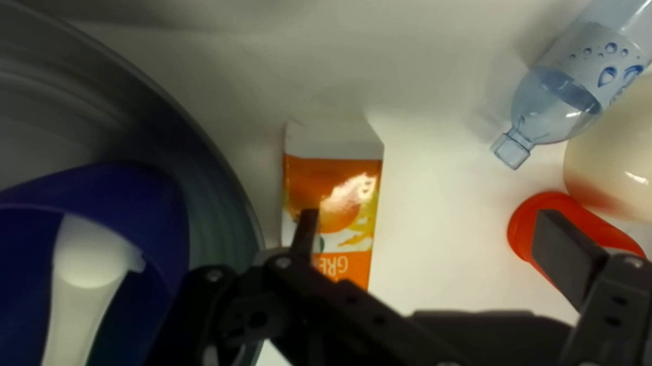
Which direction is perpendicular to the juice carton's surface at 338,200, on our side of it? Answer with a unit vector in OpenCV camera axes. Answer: x=0.09, y=0.34, z=-0.94
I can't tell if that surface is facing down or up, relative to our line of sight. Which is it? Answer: Down.
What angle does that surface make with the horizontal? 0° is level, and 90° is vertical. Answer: 3 degrees.
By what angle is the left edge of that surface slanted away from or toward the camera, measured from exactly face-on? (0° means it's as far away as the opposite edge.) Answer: Toward the camera by 8 degrees.
